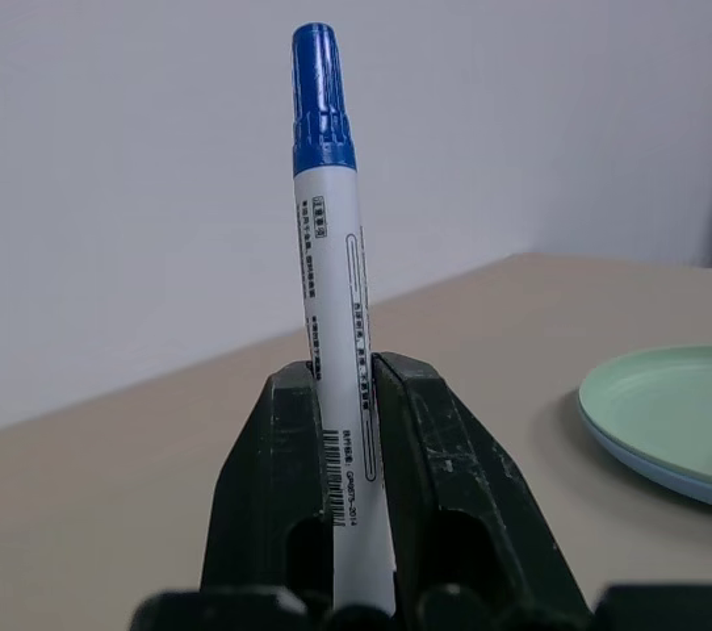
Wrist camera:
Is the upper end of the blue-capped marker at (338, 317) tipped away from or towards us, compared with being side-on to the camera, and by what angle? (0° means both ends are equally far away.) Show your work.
Ends: upper (310, 23); lower (366, 614)
Axis, lower to upper (right, down, forward): [-0.10, -0.99, 0.08]
Result: 6° away.

